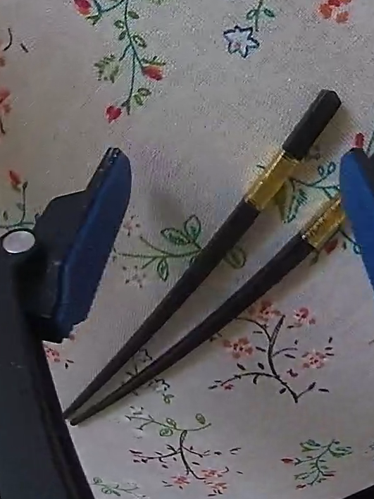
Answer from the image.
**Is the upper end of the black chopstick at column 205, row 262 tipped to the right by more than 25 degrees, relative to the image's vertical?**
Yes.

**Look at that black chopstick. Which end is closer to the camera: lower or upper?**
The upper end.

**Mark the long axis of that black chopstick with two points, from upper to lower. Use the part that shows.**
column 334, row 92 and column 64, row 416

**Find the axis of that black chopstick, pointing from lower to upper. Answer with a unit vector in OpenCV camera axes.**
x=0.52, y=-0.69, z=-0.50

